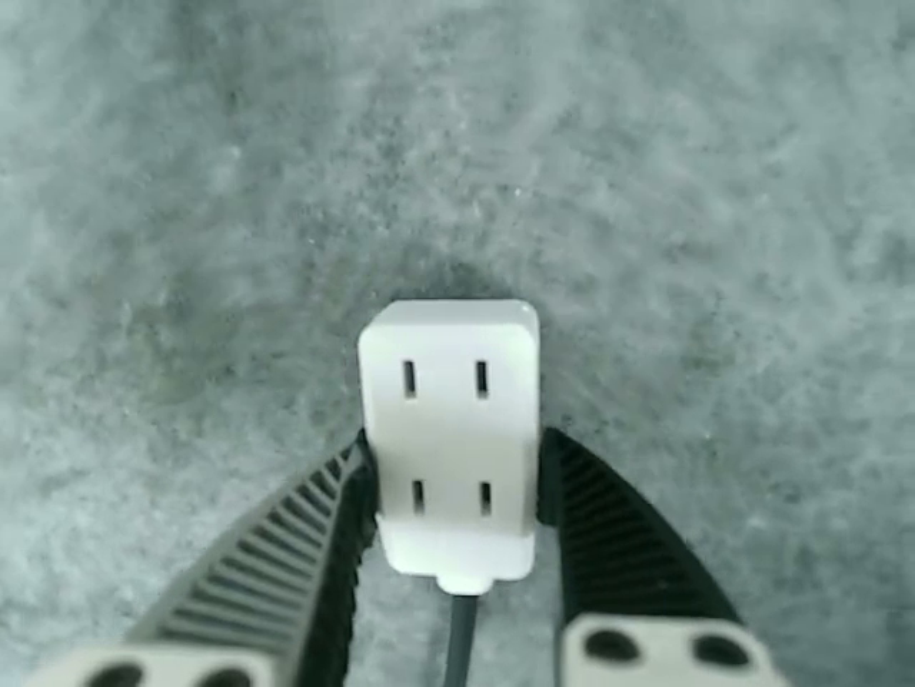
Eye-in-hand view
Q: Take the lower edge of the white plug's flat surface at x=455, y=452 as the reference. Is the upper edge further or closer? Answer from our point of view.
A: closer
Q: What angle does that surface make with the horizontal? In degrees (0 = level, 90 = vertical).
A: 2 degrees
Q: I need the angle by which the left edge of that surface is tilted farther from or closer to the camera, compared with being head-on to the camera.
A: farther by 10 degrees
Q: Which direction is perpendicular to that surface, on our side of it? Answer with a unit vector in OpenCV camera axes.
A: [-0.15, 0.34, -0.93]
